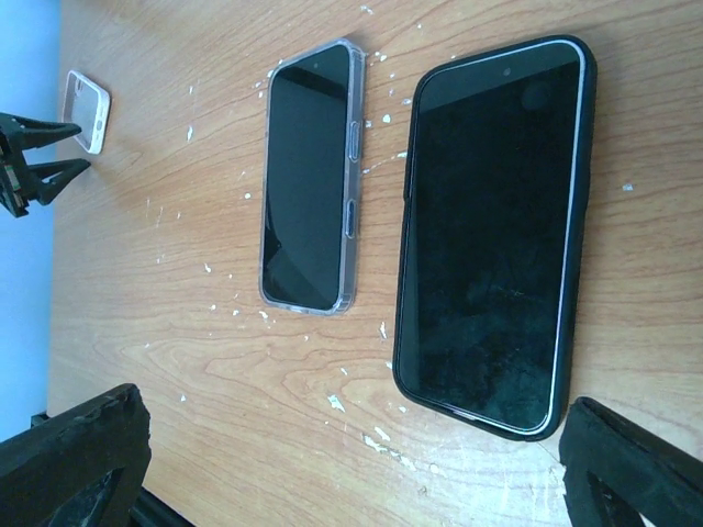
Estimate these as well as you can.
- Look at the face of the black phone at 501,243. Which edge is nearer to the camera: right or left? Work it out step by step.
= Normal (right, down, forward): (-0.68, -0.02, -0.73)
Result: right
